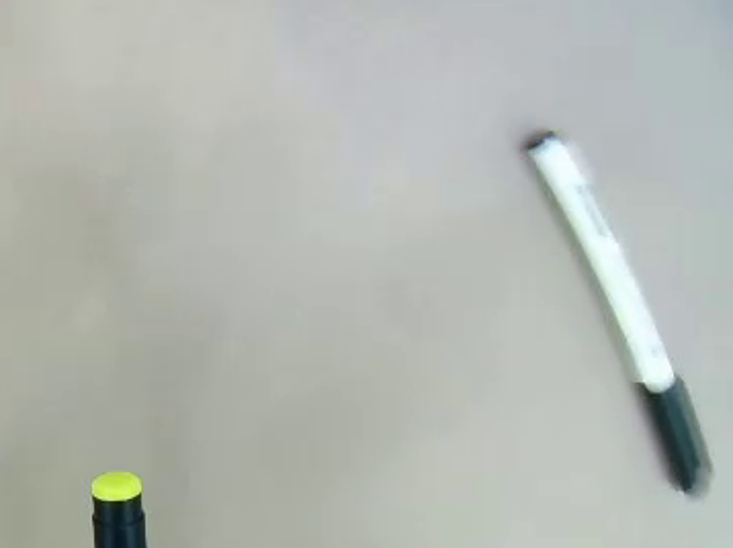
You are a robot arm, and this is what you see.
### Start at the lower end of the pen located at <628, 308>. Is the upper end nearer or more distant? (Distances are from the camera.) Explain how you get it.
Ends: upper <538, 135>; lower <696, 491>
Axis, lower to upper (right, down, forward): (-0.55, -0.78, -0.29)
Result: Nearer.

